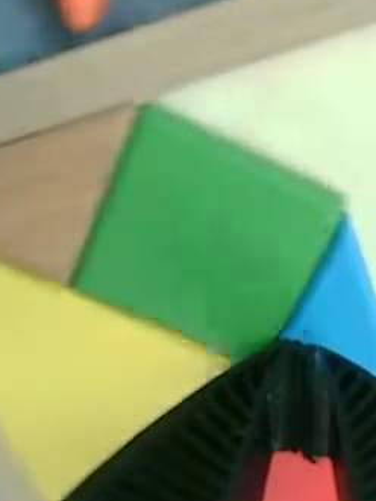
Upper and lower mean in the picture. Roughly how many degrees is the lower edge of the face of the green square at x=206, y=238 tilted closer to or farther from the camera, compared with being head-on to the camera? Farther from the camera by 24°
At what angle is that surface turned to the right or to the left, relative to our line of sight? To the left by 11°
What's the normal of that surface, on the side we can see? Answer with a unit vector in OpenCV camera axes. [-0.20, 0.42, -0.89]
